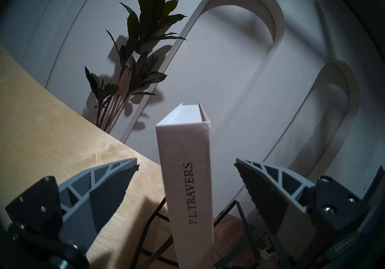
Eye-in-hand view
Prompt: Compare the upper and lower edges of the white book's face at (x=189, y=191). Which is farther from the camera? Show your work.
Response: Normal (right, down, forward): x=-0.03, y=0.28, z=-0.96
Result: The lower edge.

